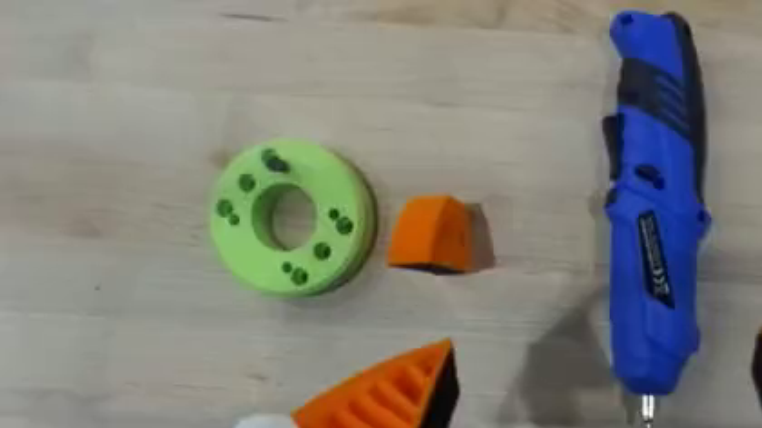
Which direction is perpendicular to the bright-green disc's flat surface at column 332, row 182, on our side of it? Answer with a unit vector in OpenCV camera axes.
(-0.33, -0.14, -0.93)
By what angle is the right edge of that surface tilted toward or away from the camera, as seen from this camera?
23° toward the camera.
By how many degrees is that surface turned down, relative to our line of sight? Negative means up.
-11
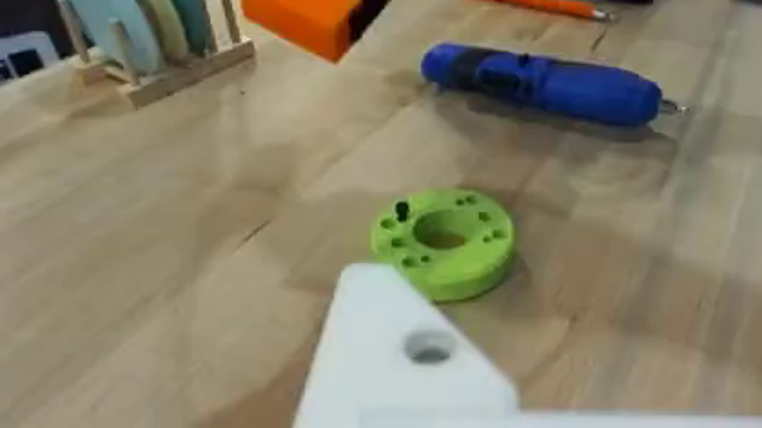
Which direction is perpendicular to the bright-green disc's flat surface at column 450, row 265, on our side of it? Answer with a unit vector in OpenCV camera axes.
(-0.08, -0.77, -0.63)
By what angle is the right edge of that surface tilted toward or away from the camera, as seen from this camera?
2° toward the camera.
